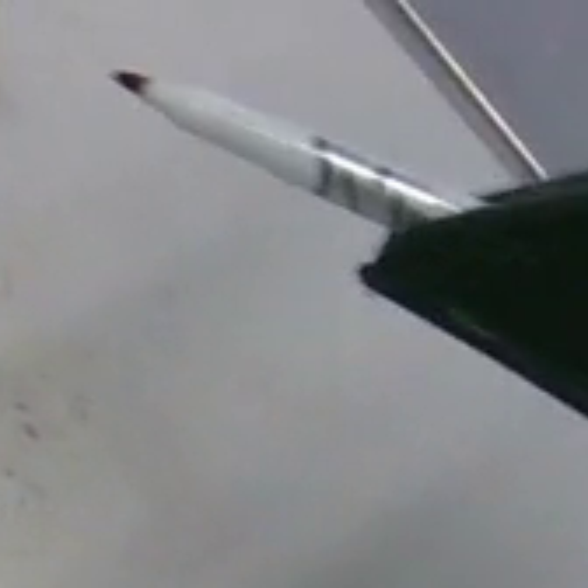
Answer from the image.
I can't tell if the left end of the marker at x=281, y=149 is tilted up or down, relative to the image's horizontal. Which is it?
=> Up
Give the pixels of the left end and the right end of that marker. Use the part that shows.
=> x=116, y=74 and x=457, y=228
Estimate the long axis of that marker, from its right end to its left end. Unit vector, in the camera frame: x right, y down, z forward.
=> (-0.86, -0.51, -0.03)
